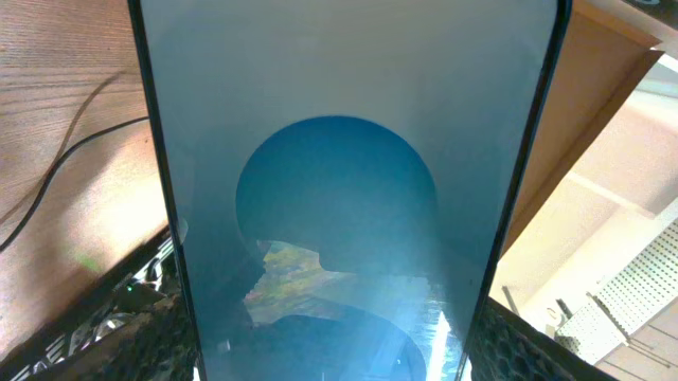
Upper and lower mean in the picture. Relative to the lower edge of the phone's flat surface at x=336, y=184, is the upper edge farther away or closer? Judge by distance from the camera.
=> Closer
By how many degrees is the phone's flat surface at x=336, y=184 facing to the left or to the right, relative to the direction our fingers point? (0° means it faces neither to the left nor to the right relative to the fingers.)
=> 0 degrees
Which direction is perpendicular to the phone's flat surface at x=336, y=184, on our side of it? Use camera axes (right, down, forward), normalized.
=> [0.00, 0.36, -0.93]
